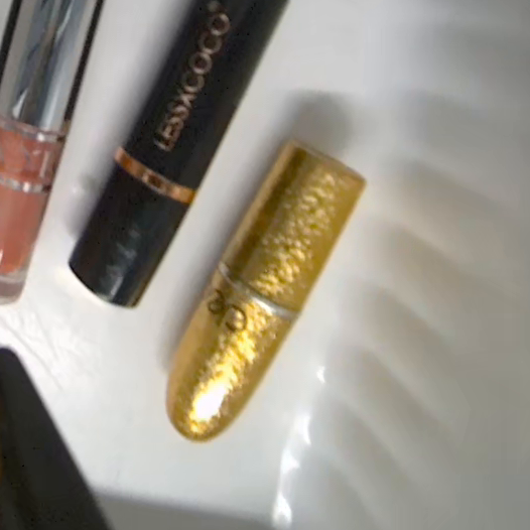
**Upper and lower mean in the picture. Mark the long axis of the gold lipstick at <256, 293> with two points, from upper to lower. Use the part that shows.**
<328, 155> and <182, 434>

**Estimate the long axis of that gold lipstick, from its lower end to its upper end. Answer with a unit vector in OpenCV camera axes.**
(0.49, -0.85, -0.20)

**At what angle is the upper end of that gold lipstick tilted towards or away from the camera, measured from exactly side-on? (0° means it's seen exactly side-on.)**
towards by 14°

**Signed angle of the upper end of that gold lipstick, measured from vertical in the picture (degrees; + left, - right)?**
-28

